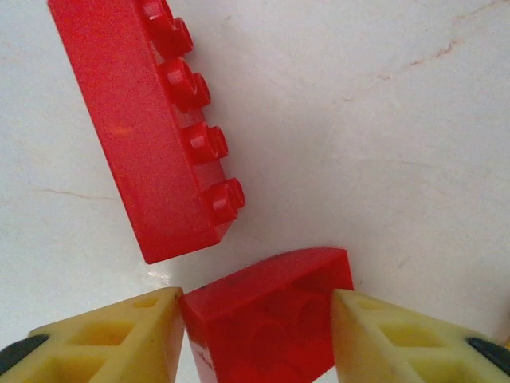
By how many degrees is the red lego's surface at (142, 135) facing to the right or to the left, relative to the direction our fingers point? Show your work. Normal (right, down, forward): [-0.07, 0.14, -0.99]
Fingers: [0.01, -0.45, 0.89]
Result: to the left by 4 deg
